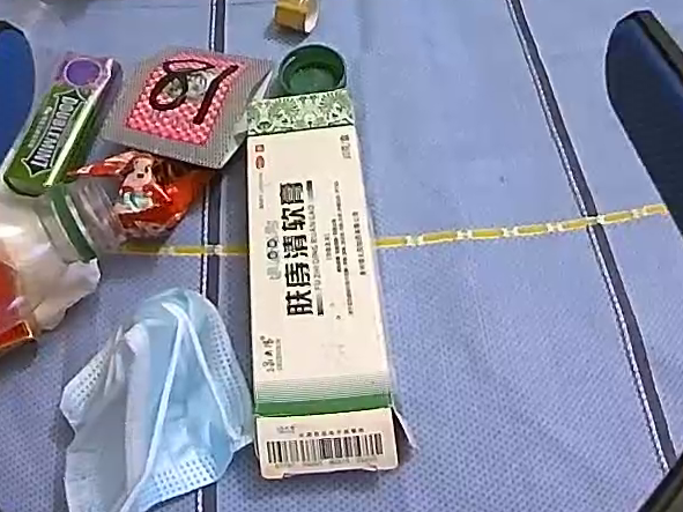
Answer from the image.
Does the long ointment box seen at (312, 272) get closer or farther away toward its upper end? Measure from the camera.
farther away
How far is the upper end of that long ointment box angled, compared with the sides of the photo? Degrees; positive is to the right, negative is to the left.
-4
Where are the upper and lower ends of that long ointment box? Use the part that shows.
(300, 60) and (326, 478)
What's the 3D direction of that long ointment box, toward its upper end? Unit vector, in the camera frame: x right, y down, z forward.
[-0.08, -0.91, 0.42]
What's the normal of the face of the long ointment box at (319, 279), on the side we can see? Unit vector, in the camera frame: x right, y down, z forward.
[-0.05, -0.41, -0.91]
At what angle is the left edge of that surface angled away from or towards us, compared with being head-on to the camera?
5° away from us
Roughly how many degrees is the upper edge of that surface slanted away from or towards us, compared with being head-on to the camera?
23° away from us
